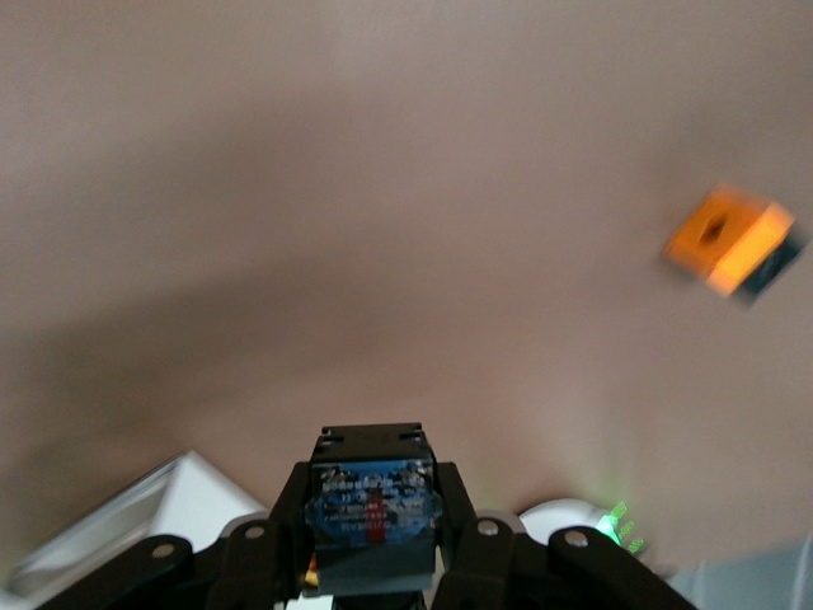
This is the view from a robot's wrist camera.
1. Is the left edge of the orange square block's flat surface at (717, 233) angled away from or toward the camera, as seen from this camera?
Away from the camera.
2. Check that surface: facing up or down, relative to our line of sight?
Up.
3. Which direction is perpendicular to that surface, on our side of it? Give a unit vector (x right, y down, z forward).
[-0.83, -0.44, -0.34]
